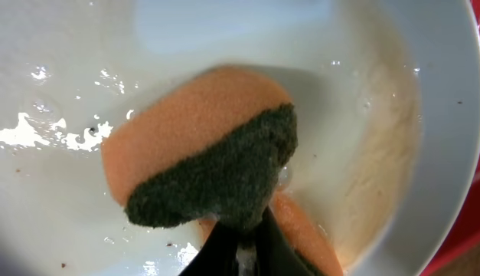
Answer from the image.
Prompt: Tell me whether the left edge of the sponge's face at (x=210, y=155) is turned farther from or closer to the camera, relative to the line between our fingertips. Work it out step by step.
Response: Normal (right, down, forward): [-0.22, -0.28, -0.93]
Line between the fingertips: [1.00, 0.01, -0.02]
Result: farther

